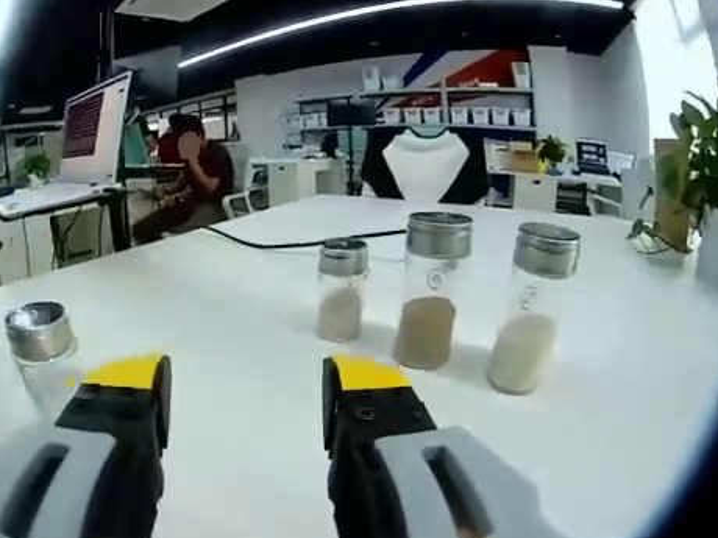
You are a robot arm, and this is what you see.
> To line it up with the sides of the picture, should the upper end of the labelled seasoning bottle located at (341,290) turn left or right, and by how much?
Turn it 2° left
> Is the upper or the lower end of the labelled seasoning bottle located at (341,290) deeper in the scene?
The lower end
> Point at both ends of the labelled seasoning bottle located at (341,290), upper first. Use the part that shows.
(342,239) and (338,341)
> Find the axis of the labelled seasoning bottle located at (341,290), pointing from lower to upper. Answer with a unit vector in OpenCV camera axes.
(0.03, -0.94, -0.34)
